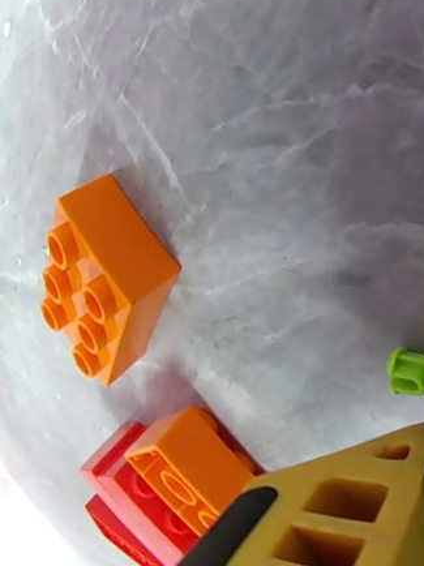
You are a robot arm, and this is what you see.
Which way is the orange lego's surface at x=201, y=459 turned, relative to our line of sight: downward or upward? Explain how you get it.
Normal (right, down, forward): x=0.49, y=-0.42, z=-0.76
Result: Up
